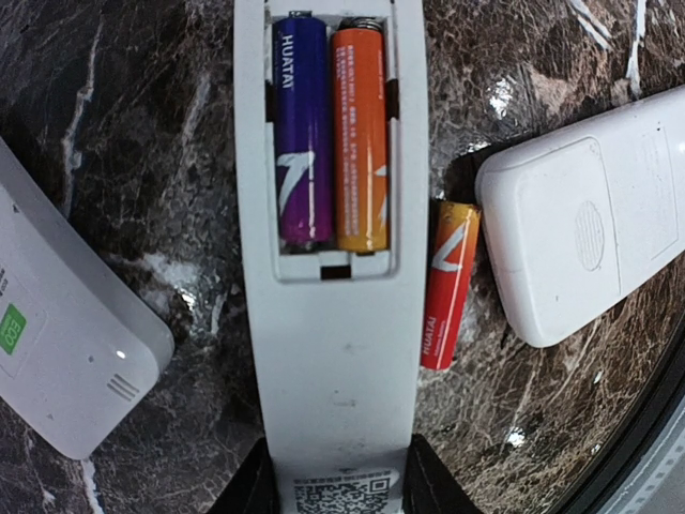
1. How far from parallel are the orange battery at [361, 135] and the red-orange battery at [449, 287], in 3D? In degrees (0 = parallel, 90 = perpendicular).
5°
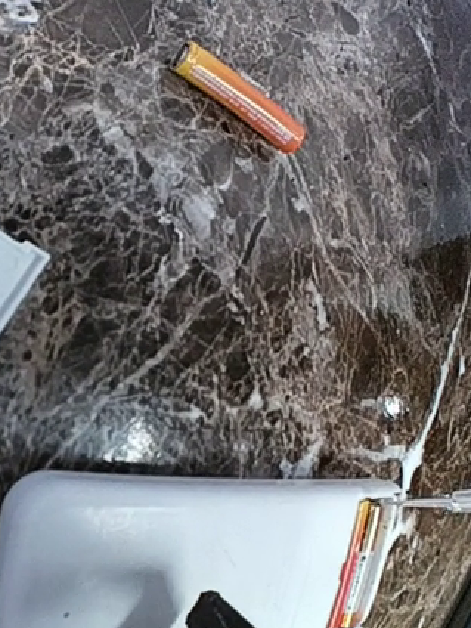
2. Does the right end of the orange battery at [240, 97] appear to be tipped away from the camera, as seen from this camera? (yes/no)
yes
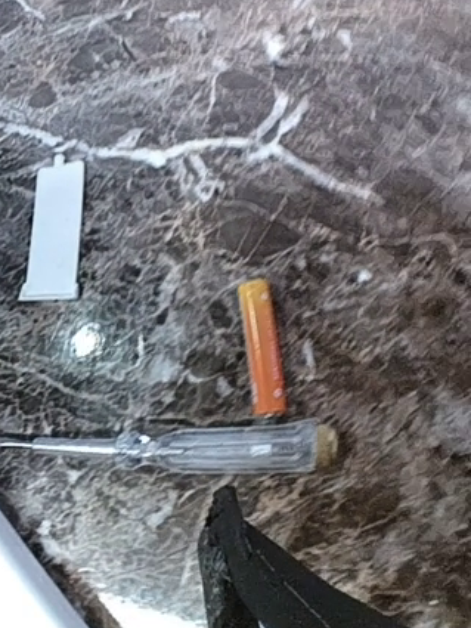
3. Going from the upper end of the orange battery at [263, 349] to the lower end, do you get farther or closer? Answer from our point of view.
closer
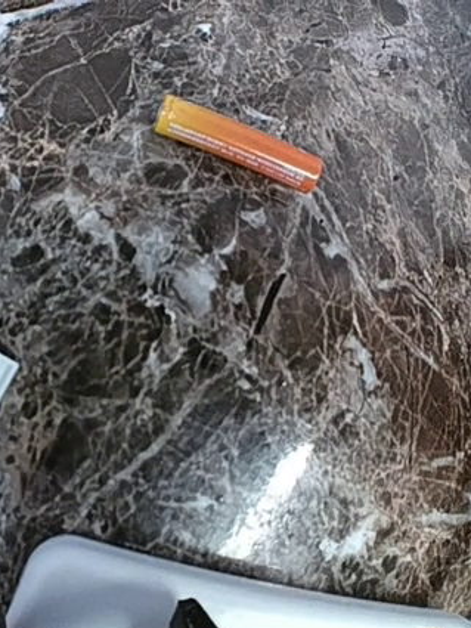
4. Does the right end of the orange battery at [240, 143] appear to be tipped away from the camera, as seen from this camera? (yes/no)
yes
